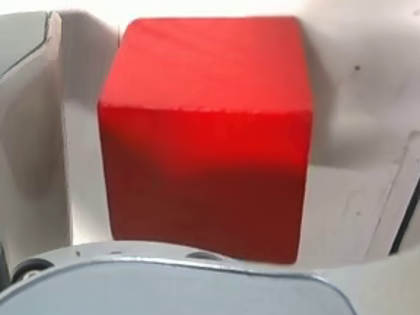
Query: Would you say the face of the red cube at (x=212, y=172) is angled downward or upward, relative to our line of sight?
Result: Down
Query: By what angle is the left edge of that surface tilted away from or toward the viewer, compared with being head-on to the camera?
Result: 3° away
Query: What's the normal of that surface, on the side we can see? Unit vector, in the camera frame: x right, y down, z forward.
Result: x=-0.05, y=0.59, z=-0.81
